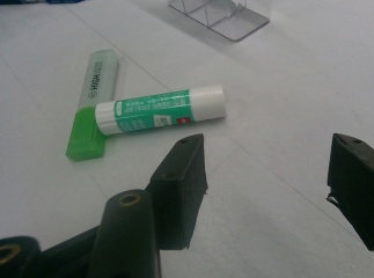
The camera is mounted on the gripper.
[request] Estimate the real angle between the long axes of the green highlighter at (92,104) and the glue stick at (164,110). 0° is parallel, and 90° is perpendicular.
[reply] 90°
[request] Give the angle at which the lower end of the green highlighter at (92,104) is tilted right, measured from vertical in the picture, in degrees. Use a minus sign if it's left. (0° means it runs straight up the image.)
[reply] -13
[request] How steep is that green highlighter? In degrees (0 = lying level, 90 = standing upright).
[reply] 0°
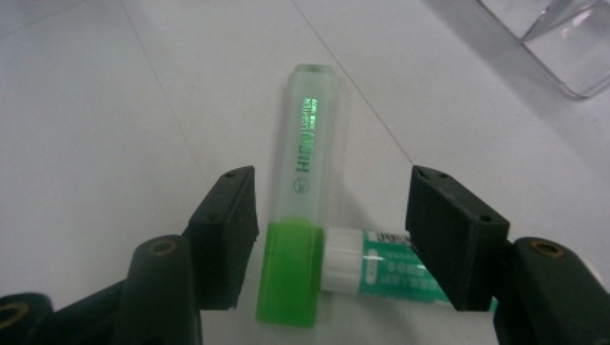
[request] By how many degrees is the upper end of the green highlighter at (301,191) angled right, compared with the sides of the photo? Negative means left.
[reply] 7
